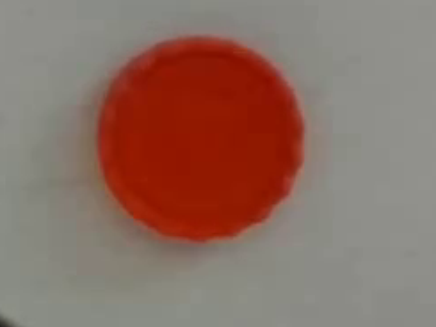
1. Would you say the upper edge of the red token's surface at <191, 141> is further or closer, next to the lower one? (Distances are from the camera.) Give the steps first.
Normal (right, down, forward): (0.15, 0.21, -0.97)
Result: Closer.
